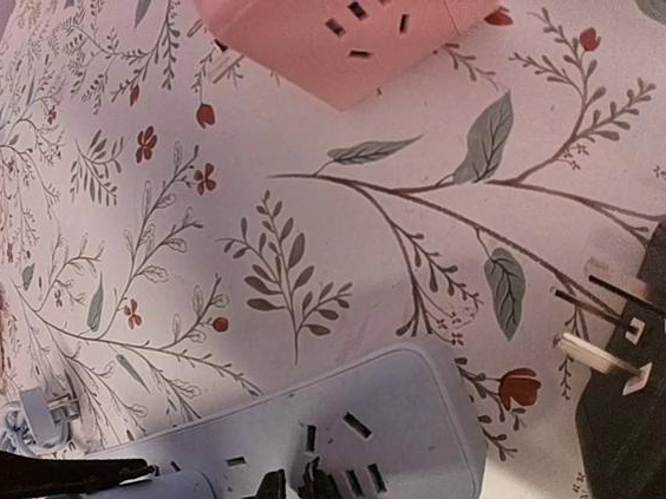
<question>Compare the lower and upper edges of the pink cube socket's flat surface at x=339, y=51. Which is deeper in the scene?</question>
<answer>Lower</answer>
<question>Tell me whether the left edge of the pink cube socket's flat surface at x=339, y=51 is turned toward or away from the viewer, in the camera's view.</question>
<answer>Toward</answer>
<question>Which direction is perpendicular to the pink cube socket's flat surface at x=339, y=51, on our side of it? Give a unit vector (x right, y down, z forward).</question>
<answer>[0.42, 0.88, -0.20]</answer>
